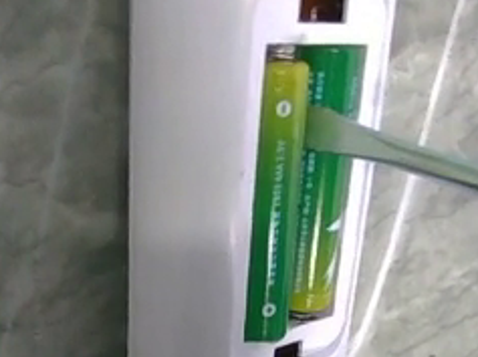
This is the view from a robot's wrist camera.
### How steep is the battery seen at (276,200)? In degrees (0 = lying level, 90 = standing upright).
0°

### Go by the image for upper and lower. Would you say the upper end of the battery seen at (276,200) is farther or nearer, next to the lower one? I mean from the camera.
nearer

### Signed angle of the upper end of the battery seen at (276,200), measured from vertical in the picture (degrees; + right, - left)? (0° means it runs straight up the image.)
5

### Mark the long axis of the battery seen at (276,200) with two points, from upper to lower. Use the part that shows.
(290,47) and (263,343)

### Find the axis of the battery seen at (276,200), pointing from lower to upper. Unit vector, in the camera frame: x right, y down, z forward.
[0.07, -0.97, -0.21]

